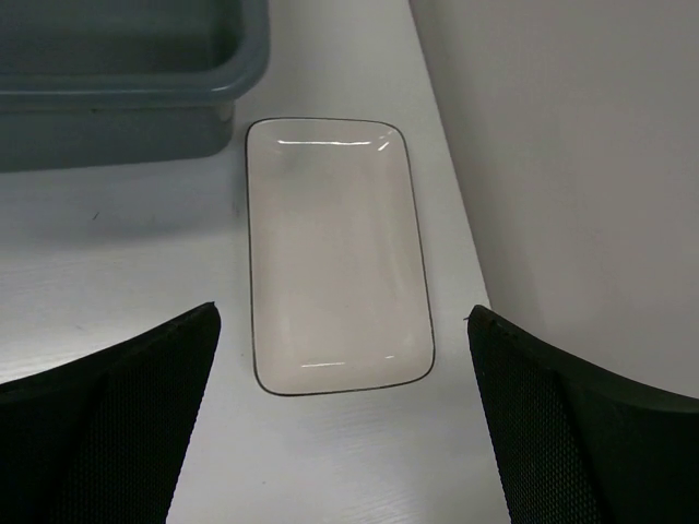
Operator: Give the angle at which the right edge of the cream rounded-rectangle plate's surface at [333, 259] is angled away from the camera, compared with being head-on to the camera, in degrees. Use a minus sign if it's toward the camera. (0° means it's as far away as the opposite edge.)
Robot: 9
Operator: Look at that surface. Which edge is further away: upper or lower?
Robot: Upper
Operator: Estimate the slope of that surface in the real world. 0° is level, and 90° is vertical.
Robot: 0°
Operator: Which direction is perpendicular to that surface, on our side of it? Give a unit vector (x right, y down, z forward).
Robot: [0.19, -0.25, -0.95]
